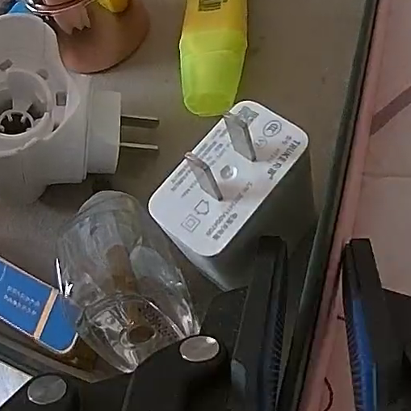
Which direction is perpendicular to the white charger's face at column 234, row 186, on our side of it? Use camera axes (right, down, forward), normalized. (-0.23, -0.42, -0.88)
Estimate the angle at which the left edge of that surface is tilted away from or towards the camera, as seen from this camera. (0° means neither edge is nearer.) away from the camera by 12°
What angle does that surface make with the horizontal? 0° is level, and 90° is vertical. 1°
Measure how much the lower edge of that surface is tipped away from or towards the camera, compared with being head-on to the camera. towards the camera by 27°
